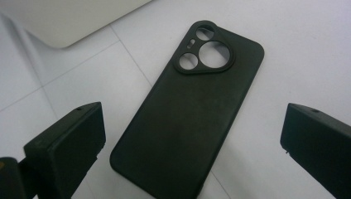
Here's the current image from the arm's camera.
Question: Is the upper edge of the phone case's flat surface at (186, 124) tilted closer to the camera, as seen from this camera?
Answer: Nope.

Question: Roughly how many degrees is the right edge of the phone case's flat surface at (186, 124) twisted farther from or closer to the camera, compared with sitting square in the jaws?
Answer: Closer to the camera by 4 degrees.

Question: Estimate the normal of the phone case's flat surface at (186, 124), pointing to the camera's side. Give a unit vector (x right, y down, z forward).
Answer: (-0.05, -0.30, -0.95)

